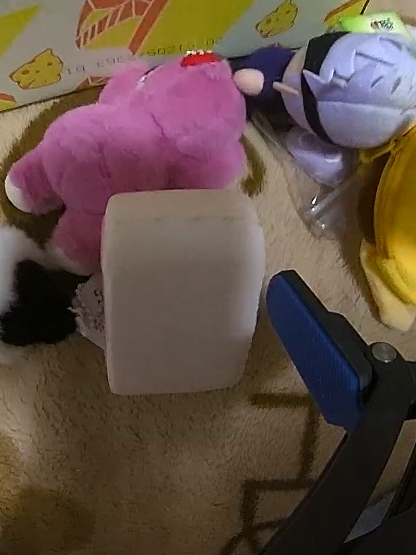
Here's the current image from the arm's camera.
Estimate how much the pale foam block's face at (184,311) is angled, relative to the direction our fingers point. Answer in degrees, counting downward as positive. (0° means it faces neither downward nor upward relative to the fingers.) -7
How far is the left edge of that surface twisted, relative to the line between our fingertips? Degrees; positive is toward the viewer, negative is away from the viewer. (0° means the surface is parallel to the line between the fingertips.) -6
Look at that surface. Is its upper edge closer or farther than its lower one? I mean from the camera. closer
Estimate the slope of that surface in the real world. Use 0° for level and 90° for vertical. 31 degrees
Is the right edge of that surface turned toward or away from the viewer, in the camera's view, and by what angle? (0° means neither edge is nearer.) away by 7 degrees
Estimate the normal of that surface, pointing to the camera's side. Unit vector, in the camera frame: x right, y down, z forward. [0.16, 0.43, -0.89]
